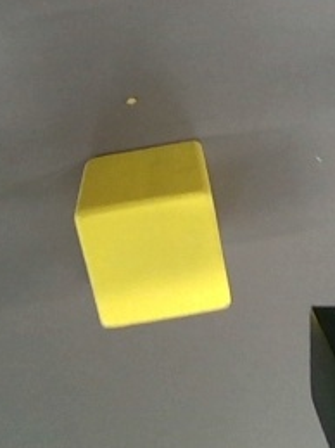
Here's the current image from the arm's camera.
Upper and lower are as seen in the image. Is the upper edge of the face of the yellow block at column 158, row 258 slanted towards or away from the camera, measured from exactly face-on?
Towards.
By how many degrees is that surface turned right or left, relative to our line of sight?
1° left.
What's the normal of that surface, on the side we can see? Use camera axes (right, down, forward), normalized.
[0.00, 0.50, -0.87]
